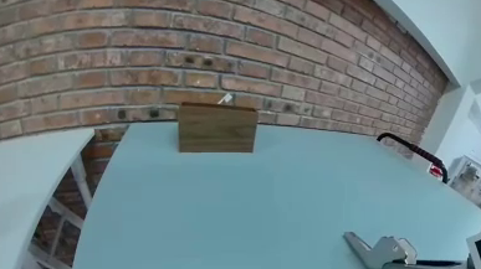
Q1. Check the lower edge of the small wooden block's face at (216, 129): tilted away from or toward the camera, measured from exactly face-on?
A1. Away.

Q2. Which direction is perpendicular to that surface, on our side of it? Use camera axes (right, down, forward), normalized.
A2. x=0.19, y=0.33, z=-0.92

